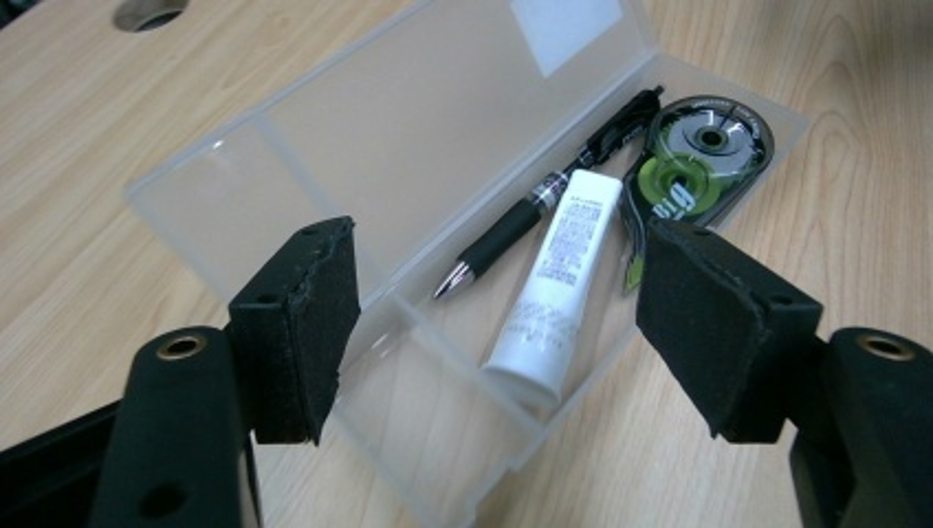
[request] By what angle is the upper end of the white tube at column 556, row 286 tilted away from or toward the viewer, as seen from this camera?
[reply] 33 deg away
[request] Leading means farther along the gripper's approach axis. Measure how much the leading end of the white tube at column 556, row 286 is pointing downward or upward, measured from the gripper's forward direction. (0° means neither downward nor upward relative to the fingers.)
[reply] 40 deg up
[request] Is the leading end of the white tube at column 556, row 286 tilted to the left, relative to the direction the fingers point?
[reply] nope
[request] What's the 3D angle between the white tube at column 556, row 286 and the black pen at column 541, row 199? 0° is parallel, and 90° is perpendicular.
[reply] 23 deg
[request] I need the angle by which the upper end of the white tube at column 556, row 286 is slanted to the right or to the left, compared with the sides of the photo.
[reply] 20 deg right
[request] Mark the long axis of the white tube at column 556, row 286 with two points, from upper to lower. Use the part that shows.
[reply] column 597, row 173 and column 515, row 398
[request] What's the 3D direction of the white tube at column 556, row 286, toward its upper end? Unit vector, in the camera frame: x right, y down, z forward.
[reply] (0.39, -0.78, 0.49)
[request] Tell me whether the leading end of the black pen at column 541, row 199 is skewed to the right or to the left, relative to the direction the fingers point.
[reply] right
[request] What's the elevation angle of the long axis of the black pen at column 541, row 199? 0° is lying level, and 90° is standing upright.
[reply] 0 deg
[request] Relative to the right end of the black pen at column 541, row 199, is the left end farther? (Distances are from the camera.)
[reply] nope
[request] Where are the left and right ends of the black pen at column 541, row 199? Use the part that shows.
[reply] column 433, row 297 and column 663, row 89
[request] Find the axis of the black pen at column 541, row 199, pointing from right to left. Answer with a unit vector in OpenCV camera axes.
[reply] (-0.71, 0.64, -0.31)
